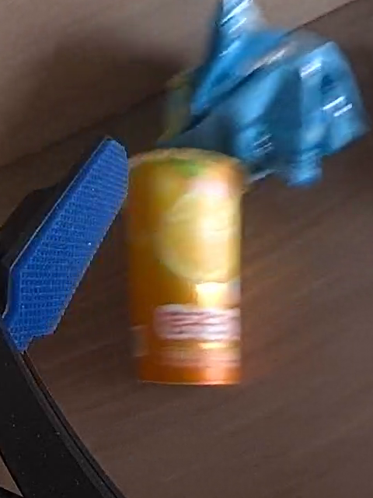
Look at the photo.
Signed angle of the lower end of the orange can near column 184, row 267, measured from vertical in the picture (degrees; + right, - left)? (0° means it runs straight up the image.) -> 2
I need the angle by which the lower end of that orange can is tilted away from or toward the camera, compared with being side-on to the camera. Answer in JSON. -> {"direction": "toward", "degrees": 5}
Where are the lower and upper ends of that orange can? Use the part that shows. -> column 192, row 385 and column 183, row 147
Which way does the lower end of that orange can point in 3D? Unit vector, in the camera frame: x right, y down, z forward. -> (0.00, 0.99, -0.12)
